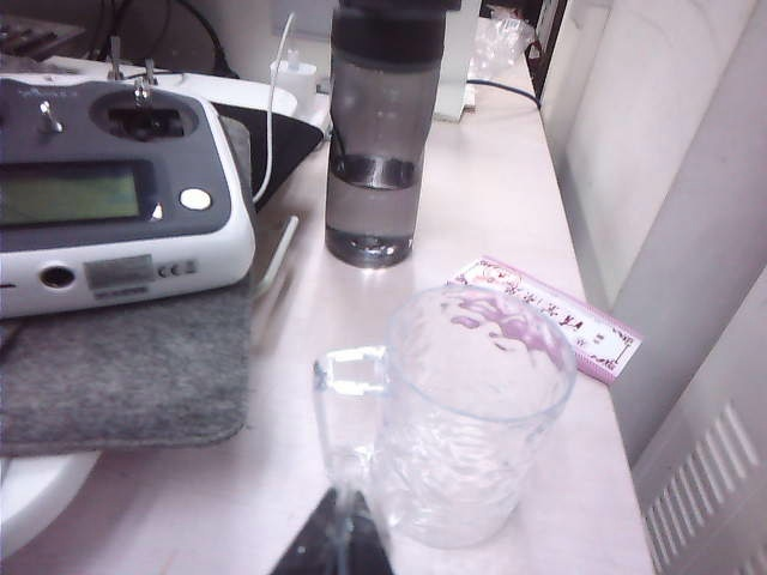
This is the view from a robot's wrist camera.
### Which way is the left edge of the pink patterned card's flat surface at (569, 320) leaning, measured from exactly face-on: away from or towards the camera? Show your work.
Normal (right, down, forward): [0.11, -0.77, -0.63]
Result: towards

